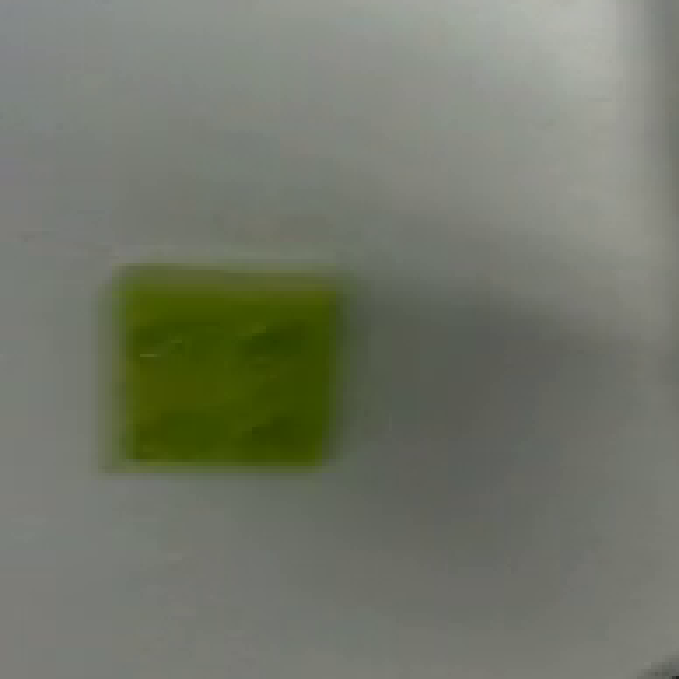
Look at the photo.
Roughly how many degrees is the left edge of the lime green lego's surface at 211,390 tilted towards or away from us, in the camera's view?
away by 5 degrees

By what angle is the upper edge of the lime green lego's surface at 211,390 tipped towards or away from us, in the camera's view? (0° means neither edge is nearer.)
towards by 16 degrees

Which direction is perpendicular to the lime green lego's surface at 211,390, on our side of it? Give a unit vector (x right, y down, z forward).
[-0.02, 0.24, -0.97]

